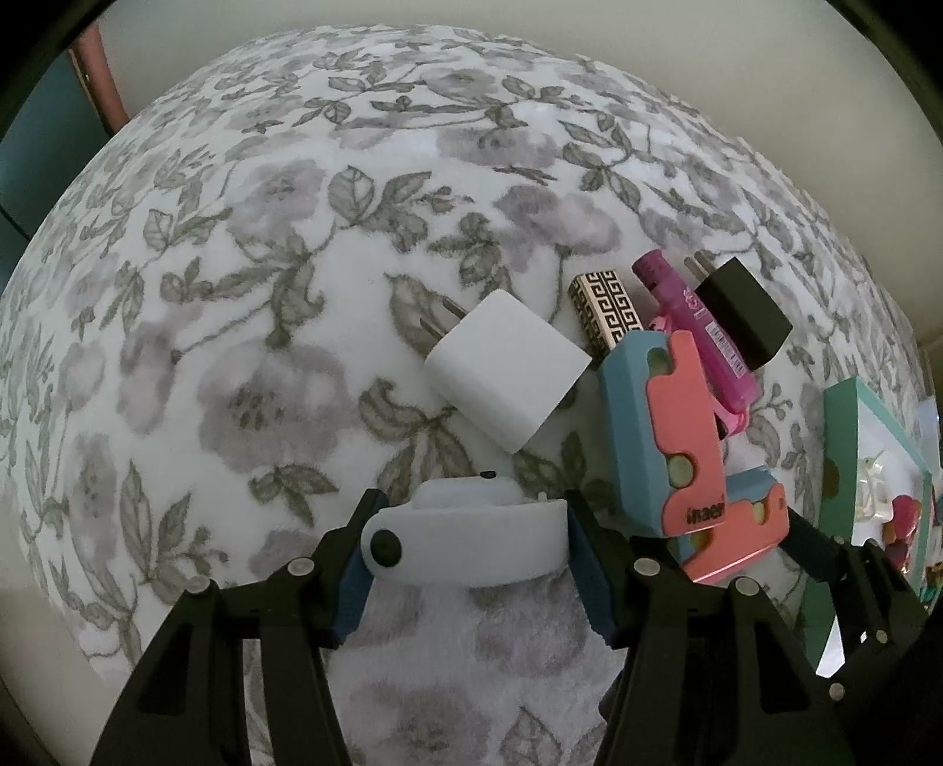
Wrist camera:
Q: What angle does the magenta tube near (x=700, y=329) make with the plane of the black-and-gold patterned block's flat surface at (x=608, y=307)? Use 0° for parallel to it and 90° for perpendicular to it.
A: 2 degrees
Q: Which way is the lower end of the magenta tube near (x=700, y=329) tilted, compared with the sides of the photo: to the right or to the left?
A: right
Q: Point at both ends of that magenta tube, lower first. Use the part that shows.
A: (x=749, y=408) and (x=642, y=255)
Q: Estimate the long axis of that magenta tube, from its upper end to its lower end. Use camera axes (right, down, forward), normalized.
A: x=0.51, y=0.82, z=-0.27
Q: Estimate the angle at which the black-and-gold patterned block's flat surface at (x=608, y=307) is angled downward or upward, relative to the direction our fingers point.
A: up by 30 degrees
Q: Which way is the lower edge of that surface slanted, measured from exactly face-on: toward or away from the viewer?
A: toward
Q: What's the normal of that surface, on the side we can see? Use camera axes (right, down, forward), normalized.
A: x=0.07, y=-0.32, z=-0.95
